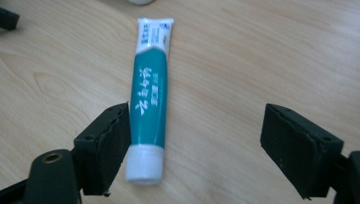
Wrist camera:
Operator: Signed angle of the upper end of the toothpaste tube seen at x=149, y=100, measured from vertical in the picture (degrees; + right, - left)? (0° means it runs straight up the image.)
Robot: 3
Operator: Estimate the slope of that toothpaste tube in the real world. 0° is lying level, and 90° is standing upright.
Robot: 2°
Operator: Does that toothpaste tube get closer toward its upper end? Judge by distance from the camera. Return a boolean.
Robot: false
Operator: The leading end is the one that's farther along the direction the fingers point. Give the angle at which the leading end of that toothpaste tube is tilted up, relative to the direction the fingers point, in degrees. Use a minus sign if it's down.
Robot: 40
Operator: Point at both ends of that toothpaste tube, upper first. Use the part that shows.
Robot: x=154, y=16 and x=144, y=184
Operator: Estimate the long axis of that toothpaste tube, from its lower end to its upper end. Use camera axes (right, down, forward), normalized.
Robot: (-0.04, -0.85, 0.53)
